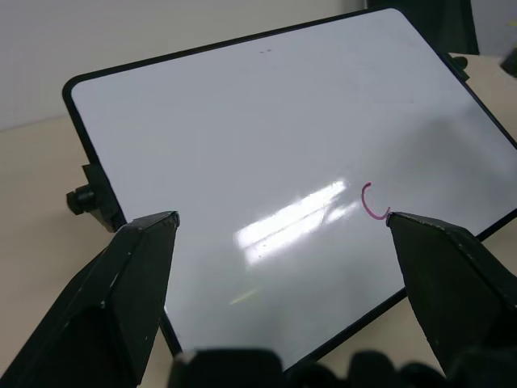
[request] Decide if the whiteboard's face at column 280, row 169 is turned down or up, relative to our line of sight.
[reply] Up
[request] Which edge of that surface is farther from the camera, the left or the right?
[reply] Right
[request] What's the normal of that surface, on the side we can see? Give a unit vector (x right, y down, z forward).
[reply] [0.19, -0.40, -0.90]
